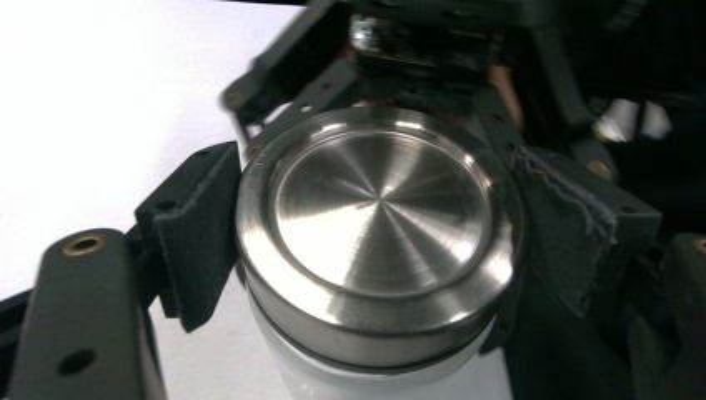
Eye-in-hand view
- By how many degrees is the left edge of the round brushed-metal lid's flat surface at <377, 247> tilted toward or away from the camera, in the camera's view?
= 5° toward
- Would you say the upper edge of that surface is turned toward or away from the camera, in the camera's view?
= away
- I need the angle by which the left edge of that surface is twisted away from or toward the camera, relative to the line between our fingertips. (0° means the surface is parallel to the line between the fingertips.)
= 1° toward
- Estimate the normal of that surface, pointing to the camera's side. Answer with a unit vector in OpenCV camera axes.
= (0.01, -0.56, -0.83)
